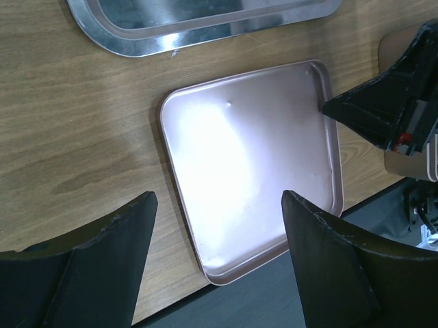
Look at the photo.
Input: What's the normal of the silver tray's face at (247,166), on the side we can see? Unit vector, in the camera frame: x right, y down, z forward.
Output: (0.44, 0.14, -0.88)
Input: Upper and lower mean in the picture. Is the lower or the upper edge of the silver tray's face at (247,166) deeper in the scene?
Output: the lower edge
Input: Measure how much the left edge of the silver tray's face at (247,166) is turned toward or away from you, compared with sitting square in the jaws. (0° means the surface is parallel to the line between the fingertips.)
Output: toward me by 27 degrees
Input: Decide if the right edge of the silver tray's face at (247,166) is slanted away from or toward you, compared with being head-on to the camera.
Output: away from me
